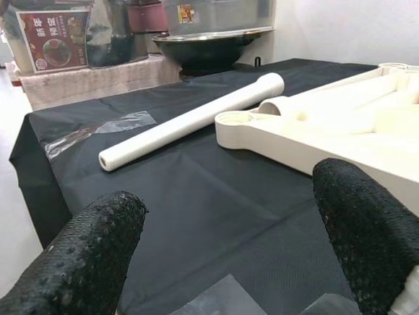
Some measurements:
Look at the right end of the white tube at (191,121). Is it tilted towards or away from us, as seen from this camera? Away.
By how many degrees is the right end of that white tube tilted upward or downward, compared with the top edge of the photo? 25 degrees up.
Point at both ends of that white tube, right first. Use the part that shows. (282,79) and (100,163)
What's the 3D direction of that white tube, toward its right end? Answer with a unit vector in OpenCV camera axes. x=0.69, y=-0.41, z=0.60
